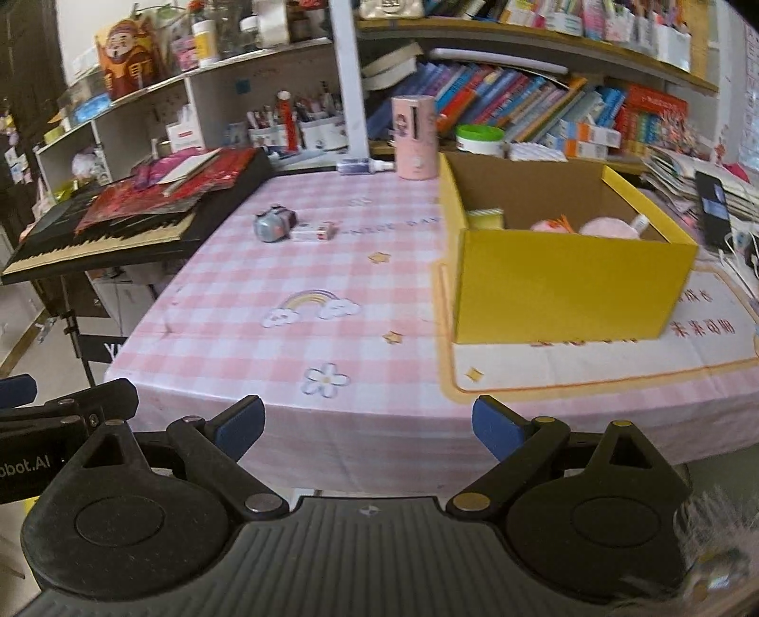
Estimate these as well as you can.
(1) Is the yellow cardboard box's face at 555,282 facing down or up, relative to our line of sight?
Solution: down
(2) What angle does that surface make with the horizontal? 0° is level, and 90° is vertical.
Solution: 89 deg
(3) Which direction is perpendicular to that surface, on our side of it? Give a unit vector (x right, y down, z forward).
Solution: [-0.08, 0.66, -0.75]
